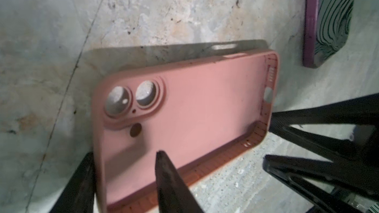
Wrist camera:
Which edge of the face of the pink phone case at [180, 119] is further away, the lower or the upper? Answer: The lower edge
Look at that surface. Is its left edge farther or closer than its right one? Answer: Closer
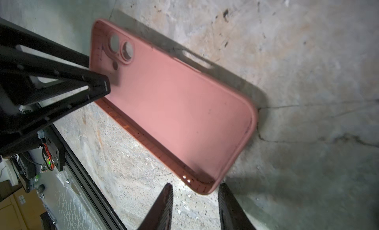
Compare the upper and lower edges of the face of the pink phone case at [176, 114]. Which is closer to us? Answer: The upper edge
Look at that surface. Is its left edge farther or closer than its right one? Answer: Farther
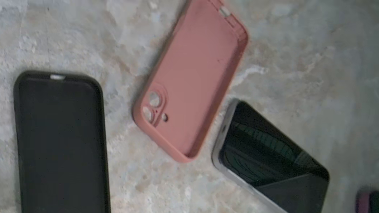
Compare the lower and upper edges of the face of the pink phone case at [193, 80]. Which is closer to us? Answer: The lower edge
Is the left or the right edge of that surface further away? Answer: The right edge
